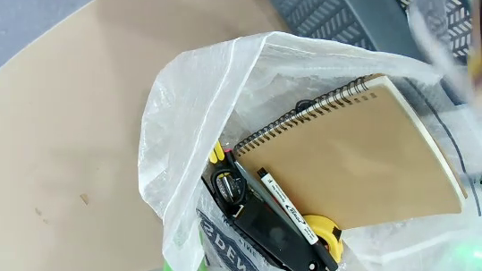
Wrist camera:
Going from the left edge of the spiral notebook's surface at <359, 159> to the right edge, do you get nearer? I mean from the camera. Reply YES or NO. YES
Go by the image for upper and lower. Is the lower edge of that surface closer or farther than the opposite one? Farther
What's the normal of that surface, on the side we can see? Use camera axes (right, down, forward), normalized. (-0.52, 0.65, -0.55)
